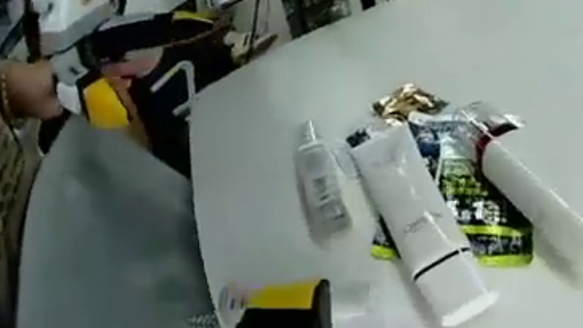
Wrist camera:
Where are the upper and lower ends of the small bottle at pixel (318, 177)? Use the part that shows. (304, 121) and (336, 232)
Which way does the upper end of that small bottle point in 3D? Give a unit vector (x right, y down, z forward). x=-0.12, y=-0.65, z=0.75
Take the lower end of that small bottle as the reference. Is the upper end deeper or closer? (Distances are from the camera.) deeper
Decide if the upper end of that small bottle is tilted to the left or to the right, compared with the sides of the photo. to the left
